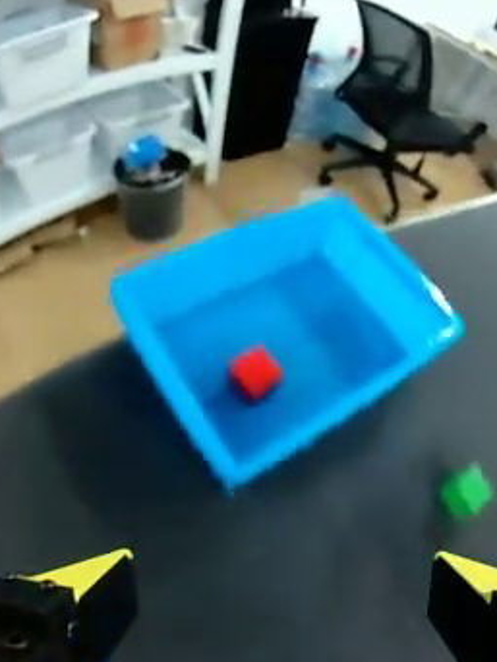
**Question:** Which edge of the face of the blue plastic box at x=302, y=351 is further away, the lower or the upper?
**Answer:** The upper edge.

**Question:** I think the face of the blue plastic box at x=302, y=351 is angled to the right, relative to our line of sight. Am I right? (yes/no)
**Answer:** Yes.

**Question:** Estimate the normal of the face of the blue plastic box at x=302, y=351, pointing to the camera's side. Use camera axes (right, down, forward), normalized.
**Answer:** [0.13, -0.51, -0.85]

